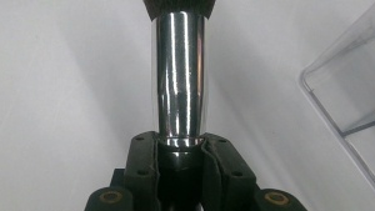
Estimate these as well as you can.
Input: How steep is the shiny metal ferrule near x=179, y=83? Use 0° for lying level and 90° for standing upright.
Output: 15°
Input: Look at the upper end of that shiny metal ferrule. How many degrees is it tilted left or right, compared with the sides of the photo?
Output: Left by 2°
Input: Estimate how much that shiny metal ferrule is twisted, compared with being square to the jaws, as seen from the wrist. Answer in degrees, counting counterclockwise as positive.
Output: 3
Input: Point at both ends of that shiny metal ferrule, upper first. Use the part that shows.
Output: x=176, y=12 and x=182, y=148
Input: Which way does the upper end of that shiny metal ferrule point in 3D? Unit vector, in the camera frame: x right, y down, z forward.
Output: [-0.04, -1.00, 0.04]
